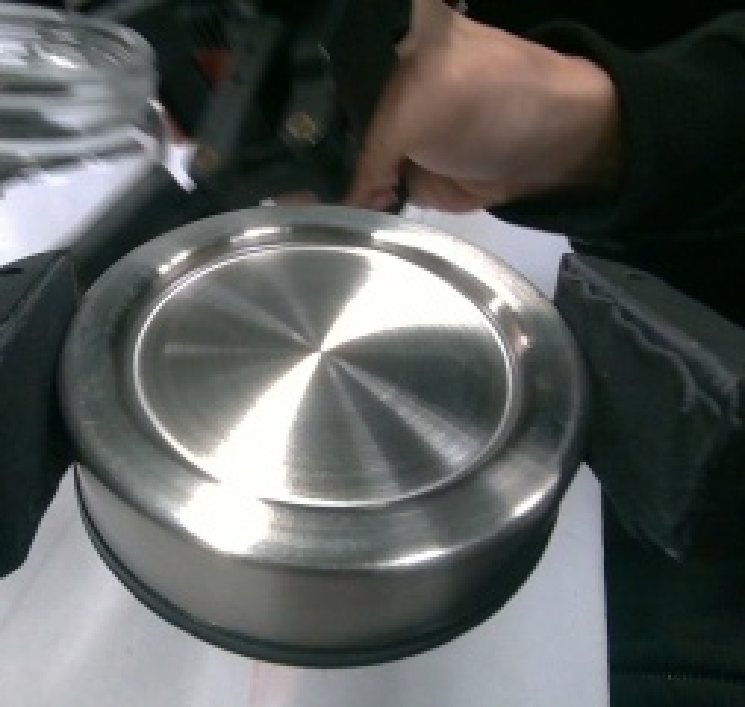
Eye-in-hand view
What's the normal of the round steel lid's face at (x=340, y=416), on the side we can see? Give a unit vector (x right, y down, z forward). (0.11, -0.68, -0.72)
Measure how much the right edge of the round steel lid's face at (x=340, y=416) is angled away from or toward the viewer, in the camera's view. 6° away
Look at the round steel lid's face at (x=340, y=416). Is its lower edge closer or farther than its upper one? Closer
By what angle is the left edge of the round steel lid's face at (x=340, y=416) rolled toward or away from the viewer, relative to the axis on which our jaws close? 0°
